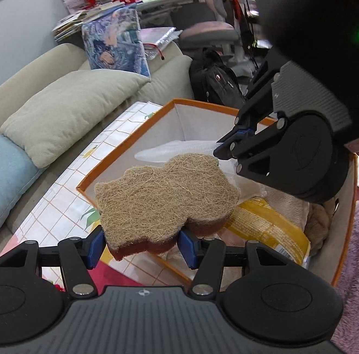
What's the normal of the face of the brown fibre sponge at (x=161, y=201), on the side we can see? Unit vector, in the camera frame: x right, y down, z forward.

x=0.07, y=-0.64, z=-0.76

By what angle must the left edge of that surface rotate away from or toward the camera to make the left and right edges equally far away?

0°

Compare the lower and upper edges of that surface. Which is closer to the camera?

lower

